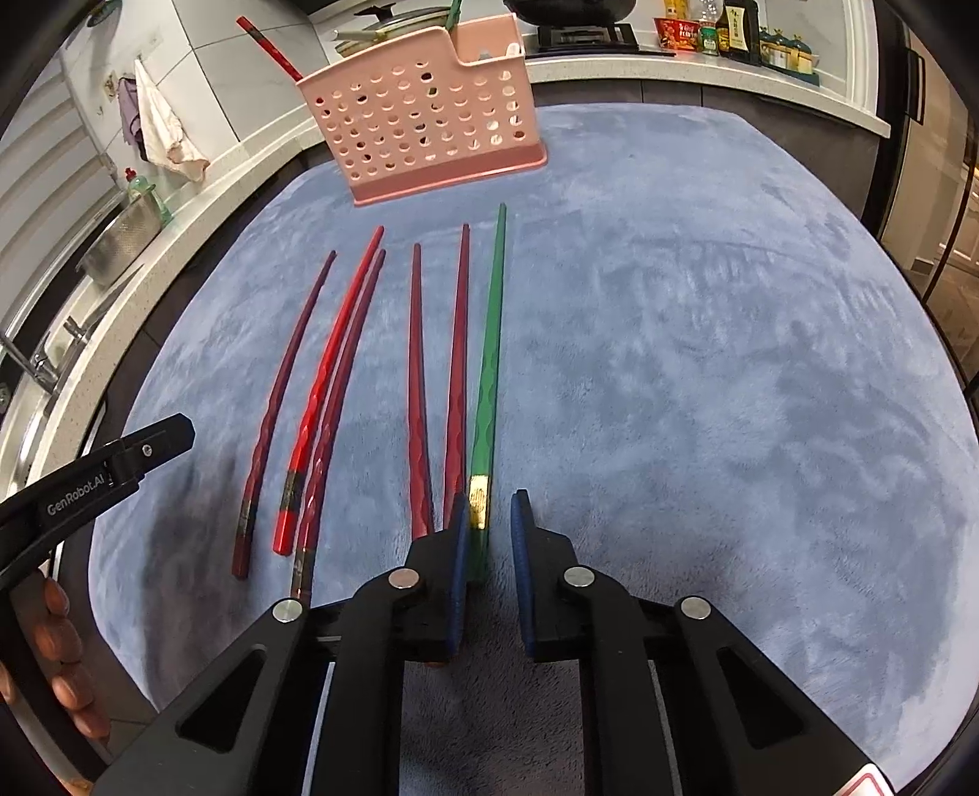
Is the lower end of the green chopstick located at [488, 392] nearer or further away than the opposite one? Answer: nearer
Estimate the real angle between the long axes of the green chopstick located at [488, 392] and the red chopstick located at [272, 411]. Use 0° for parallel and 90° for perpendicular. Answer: 4 deg
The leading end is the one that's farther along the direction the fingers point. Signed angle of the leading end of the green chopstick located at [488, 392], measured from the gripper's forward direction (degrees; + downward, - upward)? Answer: -44
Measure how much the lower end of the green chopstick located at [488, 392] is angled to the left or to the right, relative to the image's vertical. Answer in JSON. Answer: {"direction": "left", "degrees": 4}
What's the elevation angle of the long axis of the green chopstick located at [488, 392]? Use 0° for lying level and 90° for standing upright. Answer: 1 deg
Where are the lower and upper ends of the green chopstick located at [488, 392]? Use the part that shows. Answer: [474, 581] and [502, 203]
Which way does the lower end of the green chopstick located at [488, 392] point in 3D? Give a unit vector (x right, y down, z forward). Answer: (-0.06, 0.83, -0.55)
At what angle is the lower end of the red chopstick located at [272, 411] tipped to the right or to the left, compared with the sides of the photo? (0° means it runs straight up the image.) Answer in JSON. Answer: {"direction": "left", "degrees": 16}
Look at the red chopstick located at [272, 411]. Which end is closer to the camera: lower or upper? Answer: the lower end
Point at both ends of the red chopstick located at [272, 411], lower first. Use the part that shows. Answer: [238, 578] and [333, 250]
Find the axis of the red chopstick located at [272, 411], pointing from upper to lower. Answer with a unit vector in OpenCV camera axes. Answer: (0.02, 0.84, -0.55)
